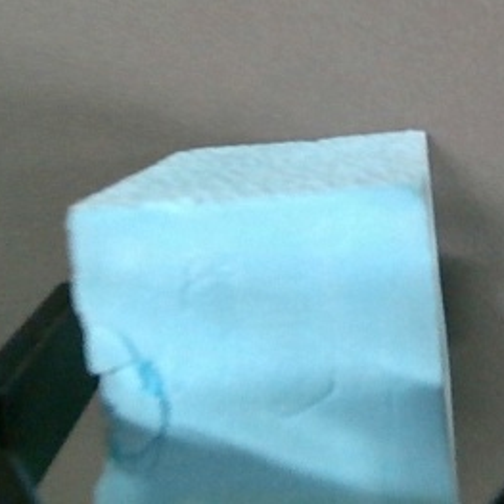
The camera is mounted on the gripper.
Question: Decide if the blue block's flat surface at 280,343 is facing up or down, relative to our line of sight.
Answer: Down

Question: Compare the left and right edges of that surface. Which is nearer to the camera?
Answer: The right edge

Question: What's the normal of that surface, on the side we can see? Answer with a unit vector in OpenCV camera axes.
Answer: x=-0.20, y=0.28, z=-0.94

